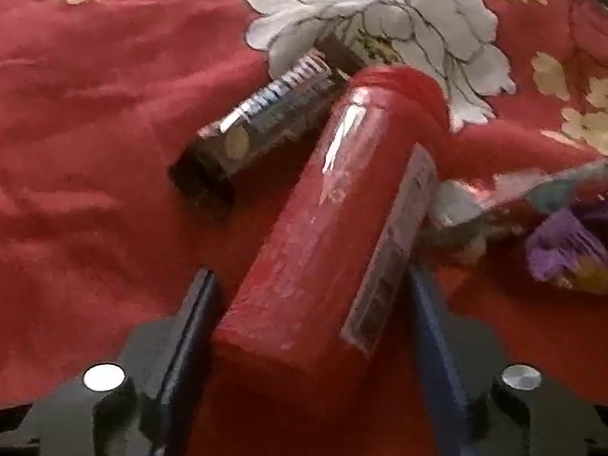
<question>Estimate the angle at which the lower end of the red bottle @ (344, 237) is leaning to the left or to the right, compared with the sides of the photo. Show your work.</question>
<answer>Ends: lower (273, 403); upper (410, 69)
Result: left by 22°</answer>
